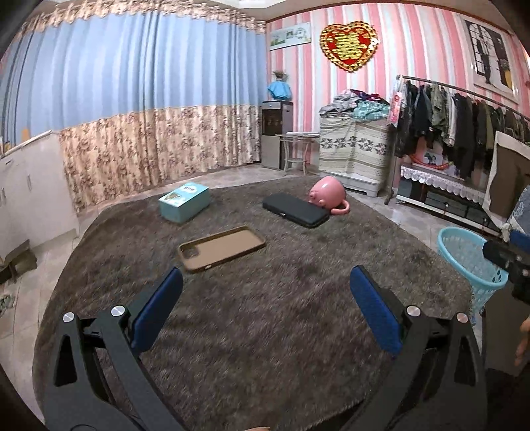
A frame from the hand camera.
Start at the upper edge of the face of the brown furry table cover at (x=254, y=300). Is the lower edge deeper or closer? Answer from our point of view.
Closer

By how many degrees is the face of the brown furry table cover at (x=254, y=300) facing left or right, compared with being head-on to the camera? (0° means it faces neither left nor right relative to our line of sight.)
2 deg left

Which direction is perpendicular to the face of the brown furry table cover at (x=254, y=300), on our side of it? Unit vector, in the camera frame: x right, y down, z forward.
(0.00, -0.89, -0.45)

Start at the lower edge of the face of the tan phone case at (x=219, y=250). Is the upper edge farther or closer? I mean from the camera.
Farther

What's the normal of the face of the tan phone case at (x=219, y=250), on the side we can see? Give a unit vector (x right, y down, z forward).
(0.00, -0.89, -0.45)

